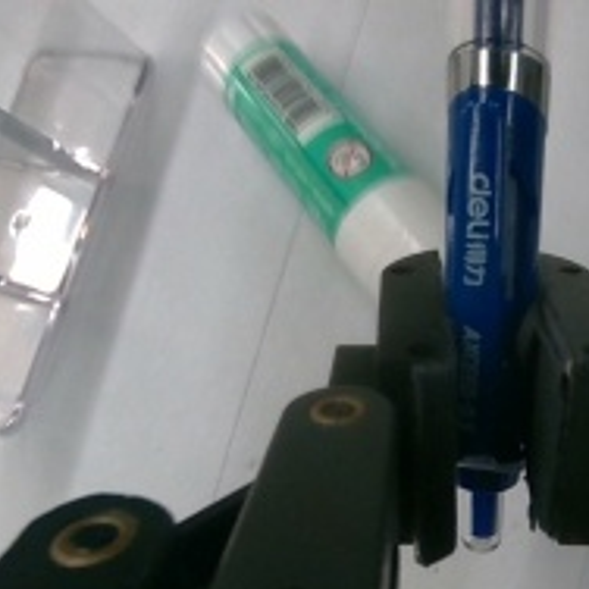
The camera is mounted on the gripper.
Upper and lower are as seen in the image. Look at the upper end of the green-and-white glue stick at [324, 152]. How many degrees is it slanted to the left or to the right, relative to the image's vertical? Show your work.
Ends: upper [220, 23]; lower [415, 264]
Result: to the left by 39°

